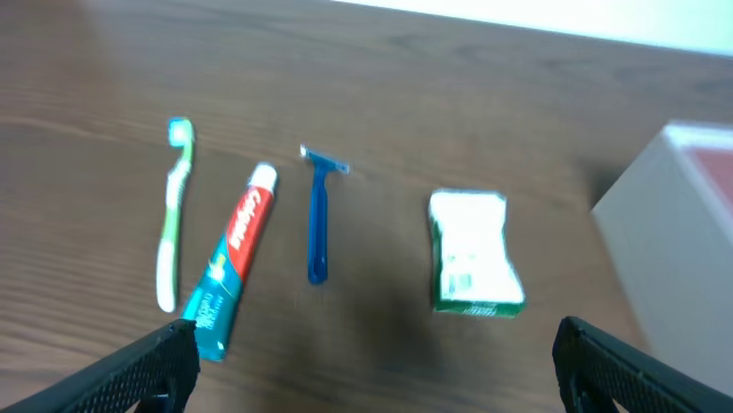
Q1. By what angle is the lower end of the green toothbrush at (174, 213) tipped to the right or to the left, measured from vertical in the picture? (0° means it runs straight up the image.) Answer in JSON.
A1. {"direction": "left", "degrees": 8}

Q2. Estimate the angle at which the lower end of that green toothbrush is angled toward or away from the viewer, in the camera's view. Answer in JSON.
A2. {"direction": "toward", "degrees": 40}

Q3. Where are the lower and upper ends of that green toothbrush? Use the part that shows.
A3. (159, 311) and (188, 118)

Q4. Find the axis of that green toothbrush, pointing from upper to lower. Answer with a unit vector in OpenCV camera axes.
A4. [0.19, 0.78, -0.60]

